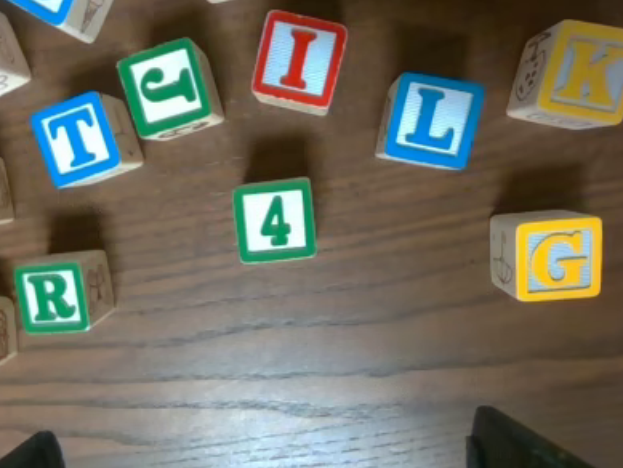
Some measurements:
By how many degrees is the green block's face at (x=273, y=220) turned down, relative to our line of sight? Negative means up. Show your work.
Normal (right, down, forward): [0.01, 0.13, -0.99]
Result: 6
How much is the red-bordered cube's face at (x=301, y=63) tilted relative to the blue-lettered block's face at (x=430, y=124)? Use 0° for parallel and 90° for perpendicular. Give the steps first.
Normal (right, down, forward): [0.00, 0.13, -0.99]
Other normal: [-0.01, 0.12, -0.99]
Result: 1°
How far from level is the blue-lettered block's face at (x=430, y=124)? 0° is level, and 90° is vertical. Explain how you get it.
Normal (right, down, forward): [-0.01, 0.12, -0.99]
Up: [0.00, 0.13, -0.99]
Result: 1°
